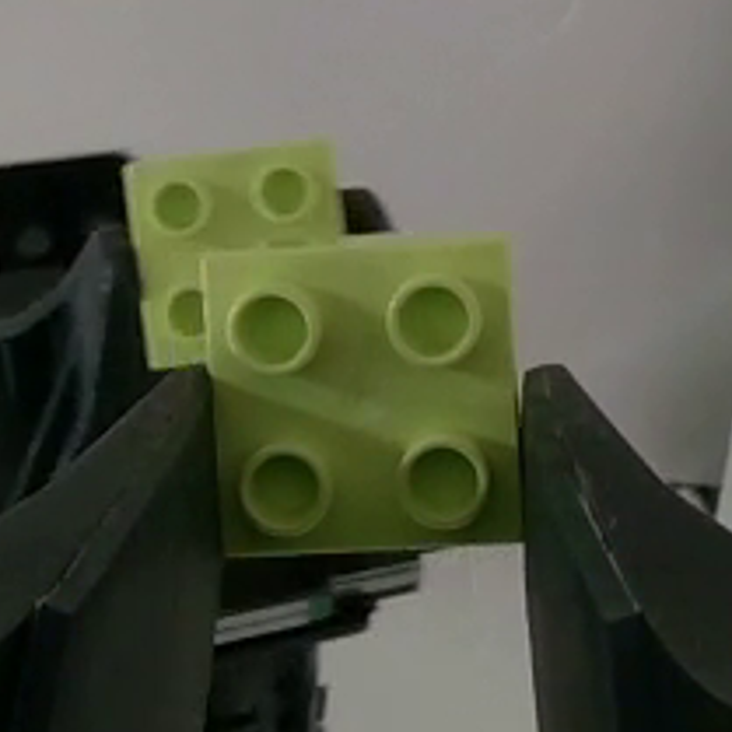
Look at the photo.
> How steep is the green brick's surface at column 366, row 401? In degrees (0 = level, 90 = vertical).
84°
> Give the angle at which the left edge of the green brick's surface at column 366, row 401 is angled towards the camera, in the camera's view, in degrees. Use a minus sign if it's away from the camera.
-5
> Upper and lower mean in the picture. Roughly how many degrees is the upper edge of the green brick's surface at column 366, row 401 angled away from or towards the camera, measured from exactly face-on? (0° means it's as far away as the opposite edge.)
towards the camera by 5°
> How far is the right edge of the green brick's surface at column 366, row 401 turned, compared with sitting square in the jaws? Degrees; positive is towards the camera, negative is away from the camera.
2
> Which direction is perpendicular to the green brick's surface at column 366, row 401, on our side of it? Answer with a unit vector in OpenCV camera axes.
[-0.09, 0.06, -0.99]
